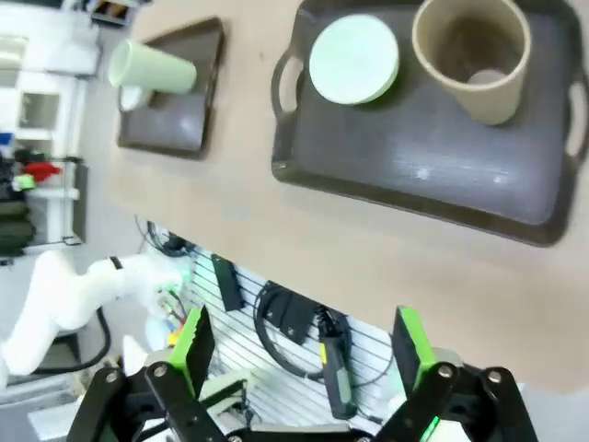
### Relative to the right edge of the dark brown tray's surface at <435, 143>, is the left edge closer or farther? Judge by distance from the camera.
Farther

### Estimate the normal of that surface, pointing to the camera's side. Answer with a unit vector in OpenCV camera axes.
x=-0.60, y=0.04, z=-0.80

